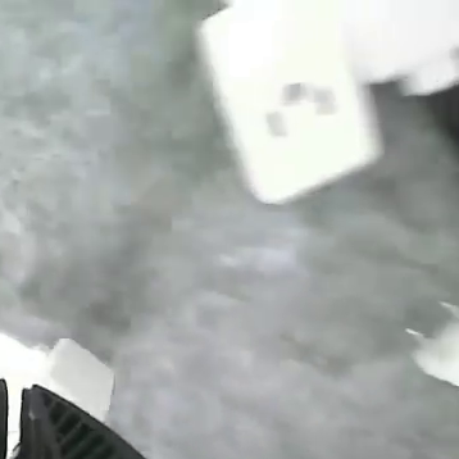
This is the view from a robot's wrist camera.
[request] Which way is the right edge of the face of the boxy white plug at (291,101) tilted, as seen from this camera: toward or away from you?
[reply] away
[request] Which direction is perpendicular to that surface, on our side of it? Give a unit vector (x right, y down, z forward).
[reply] (0.20, 0.24, -0.95)
